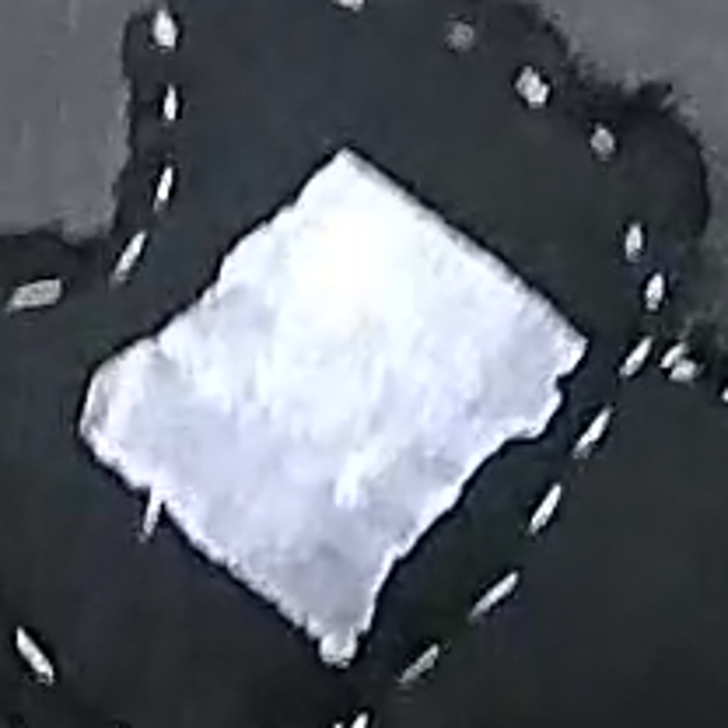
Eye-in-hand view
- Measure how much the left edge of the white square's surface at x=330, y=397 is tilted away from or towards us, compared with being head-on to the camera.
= Away from us by 3°
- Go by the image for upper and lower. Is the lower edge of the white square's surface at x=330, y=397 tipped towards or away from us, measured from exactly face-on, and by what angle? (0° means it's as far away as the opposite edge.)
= Away from us by 2°
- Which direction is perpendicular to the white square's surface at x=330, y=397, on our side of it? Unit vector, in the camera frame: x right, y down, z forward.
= (-0.04, 0.02, -1.00)
